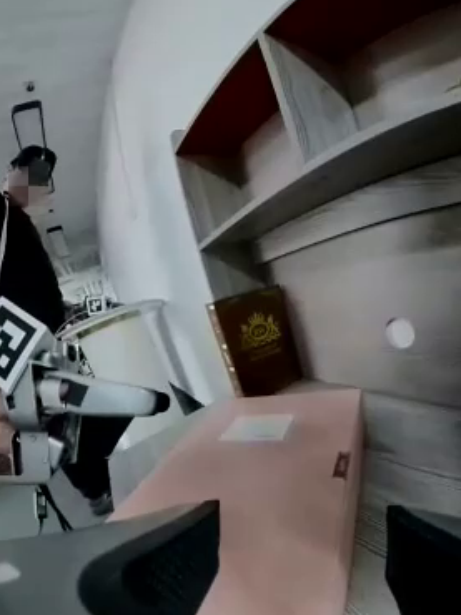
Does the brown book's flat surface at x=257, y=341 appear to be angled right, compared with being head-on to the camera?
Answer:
Yes
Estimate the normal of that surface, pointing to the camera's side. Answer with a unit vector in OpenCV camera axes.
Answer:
[0.38, -0.09, -0.92]
